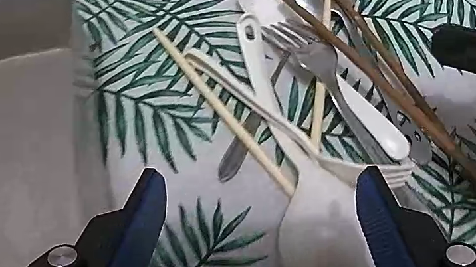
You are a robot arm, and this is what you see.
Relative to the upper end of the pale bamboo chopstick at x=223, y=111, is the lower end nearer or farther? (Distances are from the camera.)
Nearer

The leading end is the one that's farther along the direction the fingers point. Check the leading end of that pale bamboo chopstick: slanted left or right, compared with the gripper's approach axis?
Left

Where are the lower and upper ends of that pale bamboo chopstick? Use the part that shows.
x=295, y=194 and x=153, y=27

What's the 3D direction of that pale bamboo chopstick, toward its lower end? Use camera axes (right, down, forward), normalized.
x=0.59, y=0.70, z=-0.39

